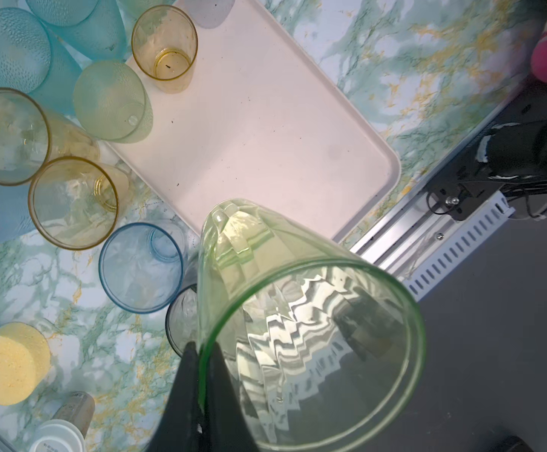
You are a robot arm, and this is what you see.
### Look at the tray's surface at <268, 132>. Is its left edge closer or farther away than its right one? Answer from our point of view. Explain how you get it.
Normal (right, down, forward): [0.25, 0.17, -0.95]
Result: Closer.

